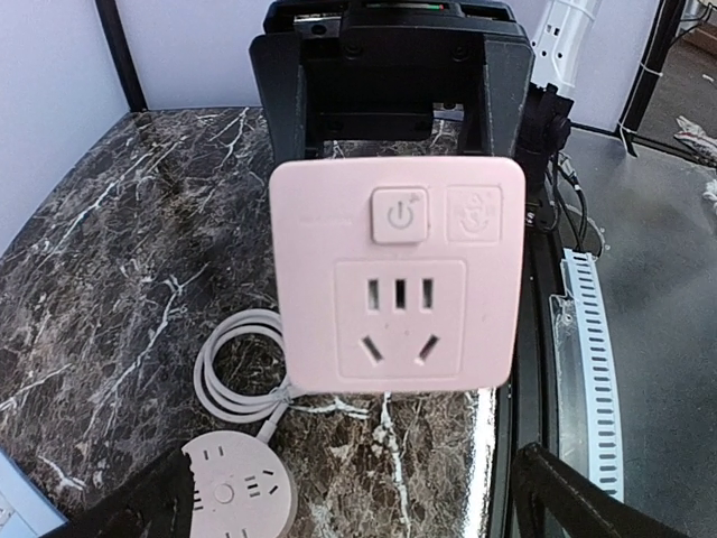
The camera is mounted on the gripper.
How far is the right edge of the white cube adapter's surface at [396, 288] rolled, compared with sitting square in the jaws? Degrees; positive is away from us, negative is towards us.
-6
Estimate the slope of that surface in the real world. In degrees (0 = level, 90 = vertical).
51°
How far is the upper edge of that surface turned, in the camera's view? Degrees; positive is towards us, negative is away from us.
16
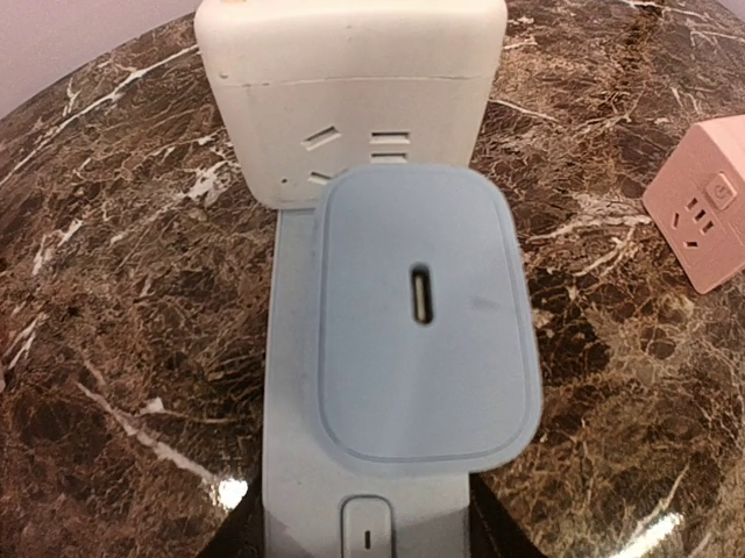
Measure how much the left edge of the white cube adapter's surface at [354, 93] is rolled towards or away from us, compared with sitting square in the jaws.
towards by 1°
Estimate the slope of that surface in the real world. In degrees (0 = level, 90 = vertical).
89°
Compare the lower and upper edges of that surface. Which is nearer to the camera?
upper
